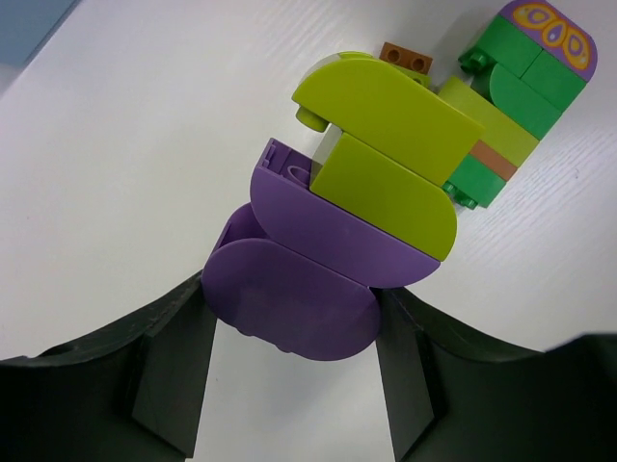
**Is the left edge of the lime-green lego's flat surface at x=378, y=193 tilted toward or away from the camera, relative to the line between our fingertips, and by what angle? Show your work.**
Normal (right, down, forward): [-0.06, 0.50, -0.86]
Line between the fingertips: [1.00, -0.01, -0.01]
Result: 3° away

